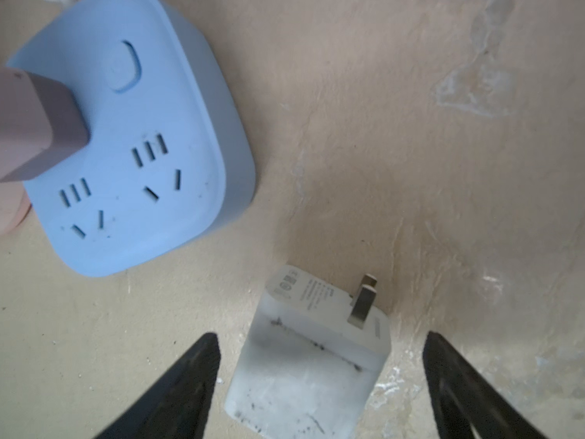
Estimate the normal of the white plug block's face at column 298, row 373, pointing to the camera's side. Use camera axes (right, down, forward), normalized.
[-0.32, 0.19, -0.93]
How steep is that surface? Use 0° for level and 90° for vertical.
2 deg
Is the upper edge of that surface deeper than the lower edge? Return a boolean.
false
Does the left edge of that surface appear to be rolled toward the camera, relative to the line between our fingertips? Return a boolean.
false
